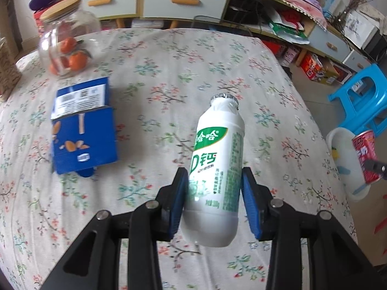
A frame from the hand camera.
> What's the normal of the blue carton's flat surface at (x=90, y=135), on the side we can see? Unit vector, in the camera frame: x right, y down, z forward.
(0.21, -0.33, -0.92)
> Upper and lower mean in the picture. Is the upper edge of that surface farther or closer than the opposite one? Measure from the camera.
Farther.
